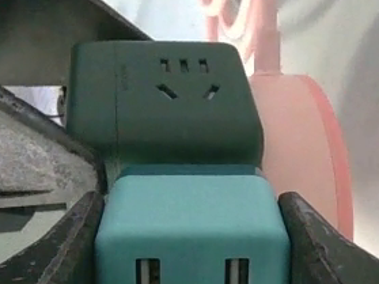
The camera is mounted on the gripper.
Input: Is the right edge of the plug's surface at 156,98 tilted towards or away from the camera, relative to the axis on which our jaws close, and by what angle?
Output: 4 deg away
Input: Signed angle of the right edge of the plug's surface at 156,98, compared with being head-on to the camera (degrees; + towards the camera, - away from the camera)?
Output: -1
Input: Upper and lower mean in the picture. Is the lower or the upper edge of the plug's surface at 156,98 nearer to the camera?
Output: lower
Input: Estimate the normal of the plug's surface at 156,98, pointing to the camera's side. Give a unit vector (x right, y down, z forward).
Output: [0.04, -0.75, -0.66]
